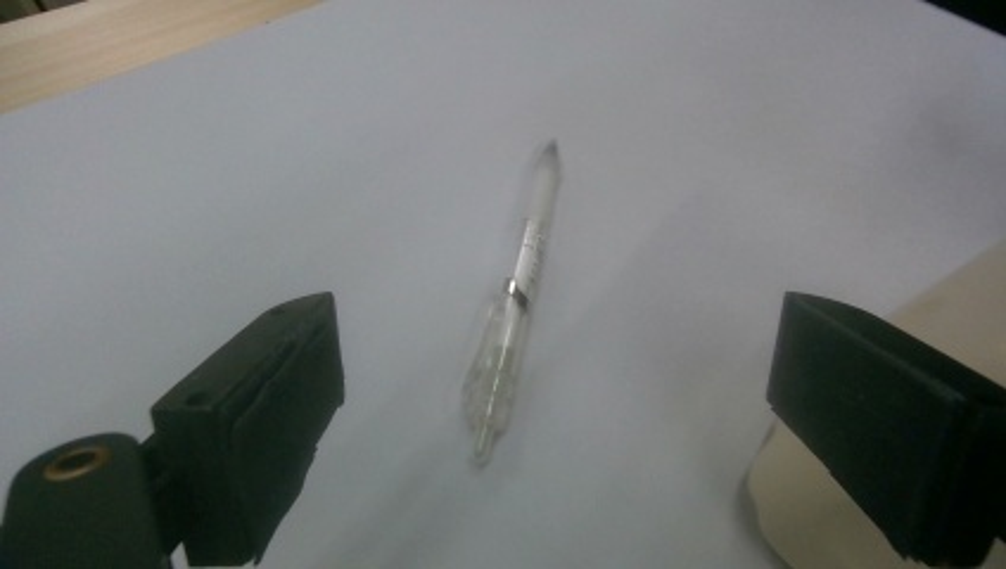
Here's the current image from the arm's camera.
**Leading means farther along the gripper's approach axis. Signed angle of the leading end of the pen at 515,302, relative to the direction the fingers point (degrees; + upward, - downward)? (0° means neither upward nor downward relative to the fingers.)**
35

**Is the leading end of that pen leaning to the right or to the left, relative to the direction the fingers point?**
Right

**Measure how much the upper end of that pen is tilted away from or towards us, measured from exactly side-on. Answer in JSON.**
{"direction": "away", "degrees": 38}

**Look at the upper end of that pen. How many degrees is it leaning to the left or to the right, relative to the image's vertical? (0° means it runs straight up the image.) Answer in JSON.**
{"direction": "right", "degrees": 16}

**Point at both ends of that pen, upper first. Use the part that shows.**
560,147 and 469,461

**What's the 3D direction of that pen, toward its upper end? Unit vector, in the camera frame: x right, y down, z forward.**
(0.24, -0.78, 0.58)

